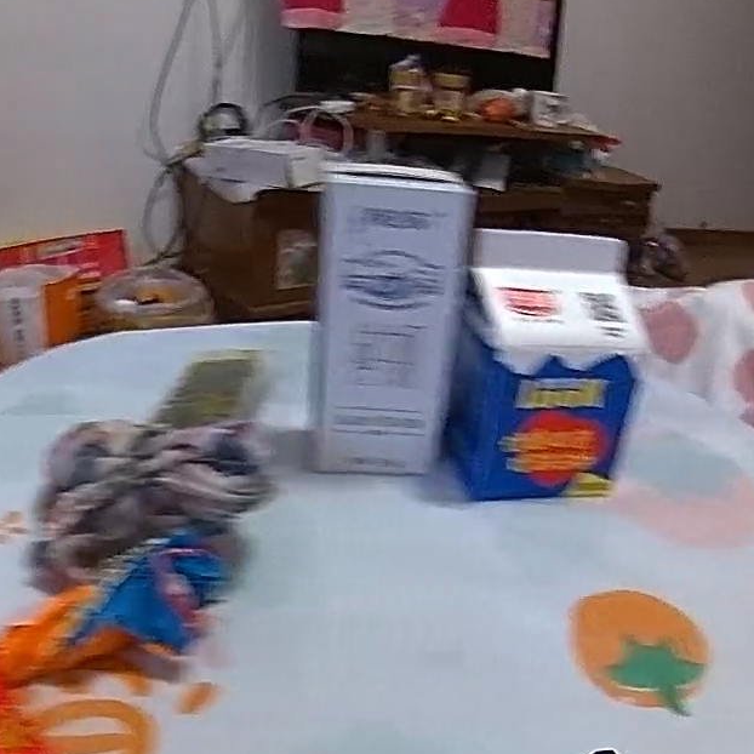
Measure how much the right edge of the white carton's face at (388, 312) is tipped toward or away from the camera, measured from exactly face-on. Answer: away by 7 degrees
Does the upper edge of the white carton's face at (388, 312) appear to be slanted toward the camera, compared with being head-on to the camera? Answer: yep
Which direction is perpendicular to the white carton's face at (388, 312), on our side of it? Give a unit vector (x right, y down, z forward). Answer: (0.10, 0.44, -0.89)
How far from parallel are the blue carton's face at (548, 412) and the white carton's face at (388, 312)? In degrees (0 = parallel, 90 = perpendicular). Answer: 9 degrees
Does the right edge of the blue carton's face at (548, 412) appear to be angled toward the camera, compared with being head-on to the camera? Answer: nope
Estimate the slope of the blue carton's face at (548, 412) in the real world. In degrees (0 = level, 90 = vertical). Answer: 88 degrees
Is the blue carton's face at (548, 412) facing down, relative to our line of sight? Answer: yep
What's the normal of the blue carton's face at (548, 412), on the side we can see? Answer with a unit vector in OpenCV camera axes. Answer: (0.26, 0.43, -0.87)
